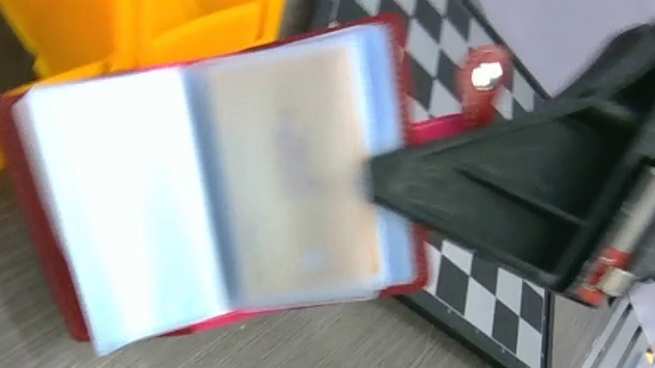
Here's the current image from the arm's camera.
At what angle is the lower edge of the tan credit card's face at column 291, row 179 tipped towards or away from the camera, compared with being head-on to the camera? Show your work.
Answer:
Normal (right, down, forward): x=0.03, y=0.04, z=-1.00
Result: Away by 2°.
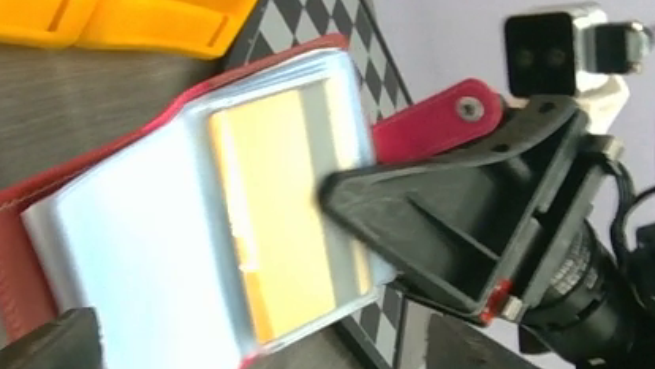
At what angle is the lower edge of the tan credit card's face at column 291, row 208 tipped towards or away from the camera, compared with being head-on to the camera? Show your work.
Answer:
Normal (right, down, forward): x=0.61, y=0.09, z=-0.79
Result: Away by 8°.
